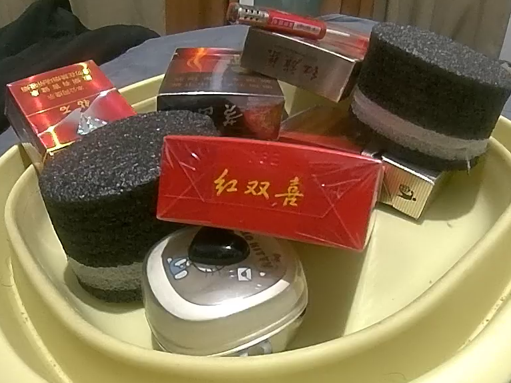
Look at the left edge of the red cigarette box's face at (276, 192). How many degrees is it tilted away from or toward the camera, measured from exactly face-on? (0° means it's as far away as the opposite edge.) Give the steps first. Normal (right, down, forward): (-0.28, 0.09, -0.95)
Result: 14° away from the camera
